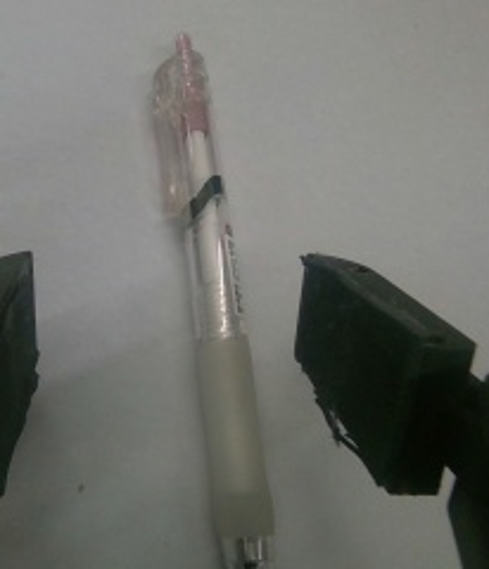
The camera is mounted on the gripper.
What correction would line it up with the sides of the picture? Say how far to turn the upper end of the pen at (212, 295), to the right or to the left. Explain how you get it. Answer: Ends: upper (170, 36); lower (255, 568)
Result: Turn it to the right by 9 degrees.
